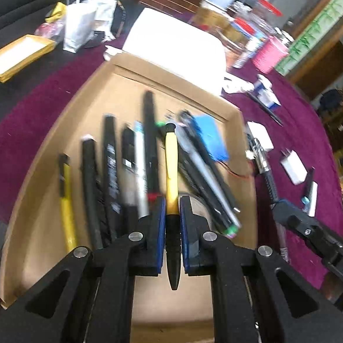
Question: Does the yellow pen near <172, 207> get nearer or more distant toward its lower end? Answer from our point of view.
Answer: Nearer.

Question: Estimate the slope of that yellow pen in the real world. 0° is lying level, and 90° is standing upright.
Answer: 0 degrees.

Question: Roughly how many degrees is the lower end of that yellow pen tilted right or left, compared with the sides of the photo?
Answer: Right by 1 degree.

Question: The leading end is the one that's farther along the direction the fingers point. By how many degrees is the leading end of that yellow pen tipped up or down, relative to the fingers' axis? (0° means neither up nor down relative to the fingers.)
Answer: Up by 45 degrees.

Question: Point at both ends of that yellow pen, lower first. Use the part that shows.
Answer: <174, 289> and <170, 122>

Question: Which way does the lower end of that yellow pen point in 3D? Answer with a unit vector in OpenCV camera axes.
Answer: [0.02, 0.91, -0.42]

